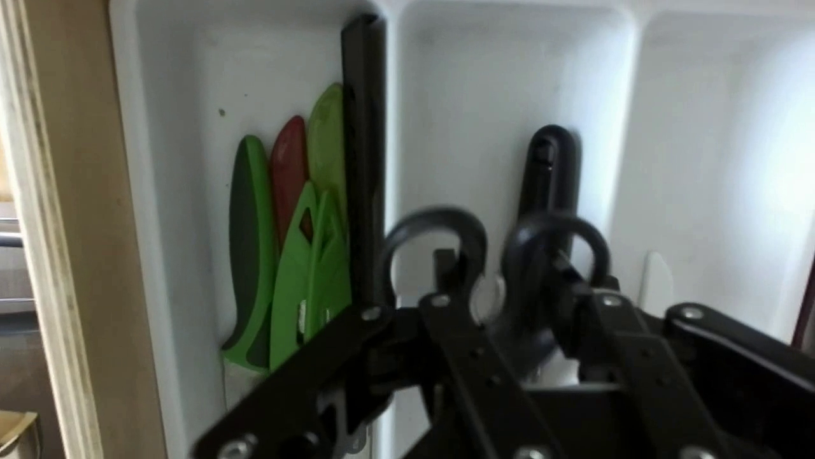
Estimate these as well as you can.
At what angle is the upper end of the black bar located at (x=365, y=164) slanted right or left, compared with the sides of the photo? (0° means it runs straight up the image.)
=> 0°
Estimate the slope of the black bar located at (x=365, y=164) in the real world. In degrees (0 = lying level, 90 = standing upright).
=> 1°
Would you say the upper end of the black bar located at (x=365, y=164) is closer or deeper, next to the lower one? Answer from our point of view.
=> closer
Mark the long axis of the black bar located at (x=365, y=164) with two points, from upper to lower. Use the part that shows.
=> (x=363, y=12) and (x=366, y=303)
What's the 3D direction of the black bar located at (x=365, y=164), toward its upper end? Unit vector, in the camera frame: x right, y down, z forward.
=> (0.02, -0.96, -0.27)
